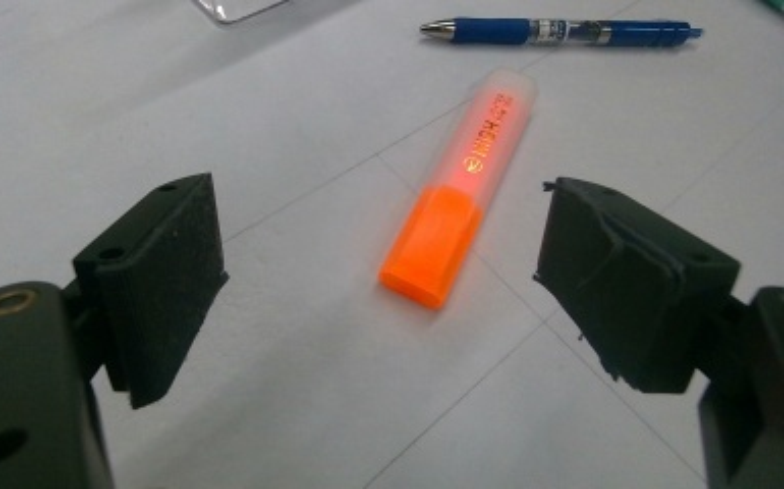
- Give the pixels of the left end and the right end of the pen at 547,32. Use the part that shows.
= 420,30 and 701,34
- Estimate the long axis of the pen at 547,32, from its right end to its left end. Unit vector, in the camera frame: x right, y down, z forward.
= (-0.99, 0.02, -0.14)
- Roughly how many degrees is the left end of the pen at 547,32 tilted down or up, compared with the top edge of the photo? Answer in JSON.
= {"direction": "up", "degrees": 1}
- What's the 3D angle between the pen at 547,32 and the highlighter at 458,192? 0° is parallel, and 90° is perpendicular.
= 59 deg
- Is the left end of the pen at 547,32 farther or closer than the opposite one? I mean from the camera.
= Closer
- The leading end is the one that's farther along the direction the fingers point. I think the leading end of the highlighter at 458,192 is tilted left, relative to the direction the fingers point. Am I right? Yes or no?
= No
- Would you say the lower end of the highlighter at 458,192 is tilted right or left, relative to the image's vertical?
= Left
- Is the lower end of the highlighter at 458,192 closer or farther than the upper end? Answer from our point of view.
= Closer
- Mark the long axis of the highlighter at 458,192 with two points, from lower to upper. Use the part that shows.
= 403,297 and 519,75
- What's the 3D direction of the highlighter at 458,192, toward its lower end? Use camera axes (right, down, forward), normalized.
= (-0.44, 0.76, -0.48)
